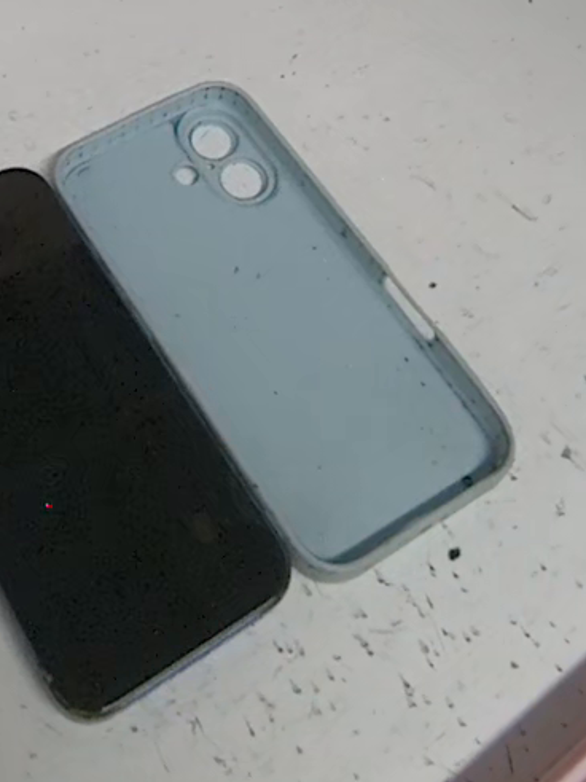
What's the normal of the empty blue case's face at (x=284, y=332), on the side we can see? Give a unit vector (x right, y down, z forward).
x=0.22, y=-0.46, z=-0.86
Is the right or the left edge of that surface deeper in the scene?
right
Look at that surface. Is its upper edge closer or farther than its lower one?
farther
